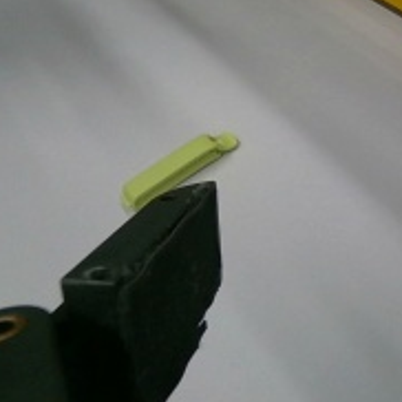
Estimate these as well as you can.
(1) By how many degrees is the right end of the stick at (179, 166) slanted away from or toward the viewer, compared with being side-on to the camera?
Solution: away from the viewer by 9°
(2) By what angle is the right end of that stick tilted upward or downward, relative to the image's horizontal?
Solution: upward by 31°
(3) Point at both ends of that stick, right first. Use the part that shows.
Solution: (234, 132) and (120, 201)
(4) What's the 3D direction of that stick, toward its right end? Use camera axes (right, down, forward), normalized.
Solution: (0.82, -0.55, 0.16)
